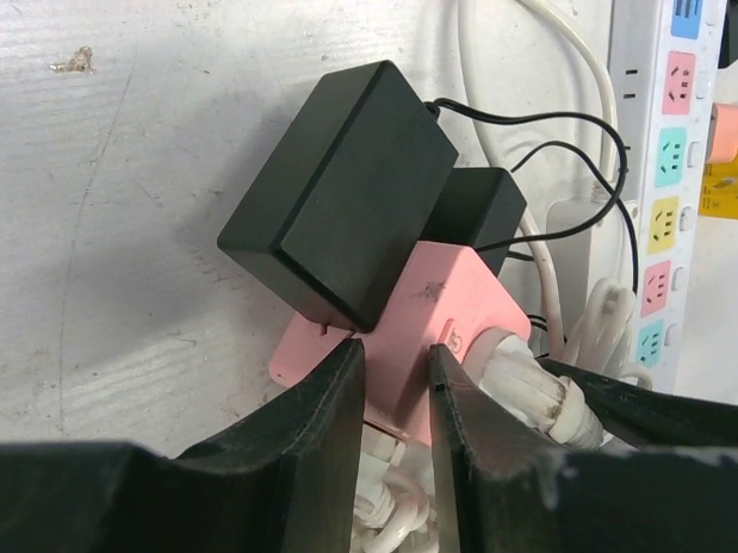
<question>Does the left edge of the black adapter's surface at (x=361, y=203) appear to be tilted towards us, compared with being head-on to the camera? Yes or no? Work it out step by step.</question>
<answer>Normal (right, down, forward): (0.65, 0.05, -0.76)
Result: Yes</answer>
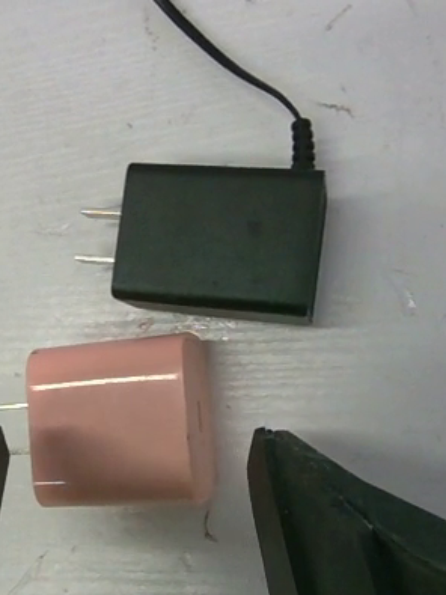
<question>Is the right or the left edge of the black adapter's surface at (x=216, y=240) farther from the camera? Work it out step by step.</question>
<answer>Normal (right, down, forward): (-0.17, -0.13, -0.98)
Result: Left</answer>
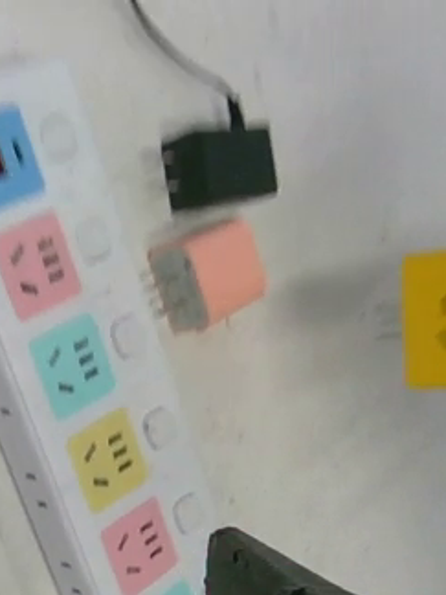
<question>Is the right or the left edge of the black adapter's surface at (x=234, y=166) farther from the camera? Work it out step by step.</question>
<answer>Normal (right, down, forward): (0.74, -0.10, -0.67)
Result: Right</answer>
